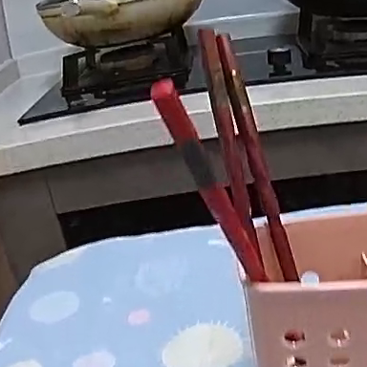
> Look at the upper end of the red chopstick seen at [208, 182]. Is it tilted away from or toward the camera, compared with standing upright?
Toward.
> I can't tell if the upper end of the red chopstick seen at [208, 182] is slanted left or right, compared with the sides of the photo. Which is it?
Left.
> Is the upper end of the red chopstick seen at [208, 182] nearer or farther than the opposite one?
Nearer.
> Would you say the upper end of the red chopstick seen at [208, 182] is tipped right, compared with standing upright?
No.
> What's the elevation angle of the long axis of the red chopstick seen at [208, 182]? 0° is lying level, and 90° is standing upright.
67°.
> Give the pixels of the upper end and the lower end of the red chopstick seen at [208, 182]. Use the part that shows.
[155, 82] and [262, 282]
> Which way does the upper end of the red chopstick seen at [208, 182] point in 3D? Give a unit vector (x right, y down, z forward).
[-0.40, -0.69, -0.61]
